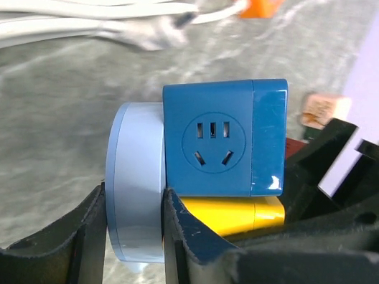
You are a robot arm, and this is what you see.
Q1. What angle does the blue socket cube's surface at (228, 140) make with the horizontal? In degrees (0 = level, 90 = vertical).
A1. 51°.

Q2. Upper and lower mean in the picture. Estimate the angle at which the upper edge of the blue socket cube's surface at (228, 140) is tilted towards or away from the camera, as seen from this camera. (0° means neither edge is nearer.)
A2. Towards the camera by 4°.

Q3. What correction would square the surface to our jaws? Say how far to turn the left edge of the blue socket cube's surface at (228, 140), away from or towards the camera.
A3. Turn it towards the camera by 7°.

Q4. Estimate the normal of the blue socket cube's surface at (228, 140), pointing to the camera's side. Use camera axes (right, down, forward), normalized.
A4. (0.01, 0.08, -1.00)

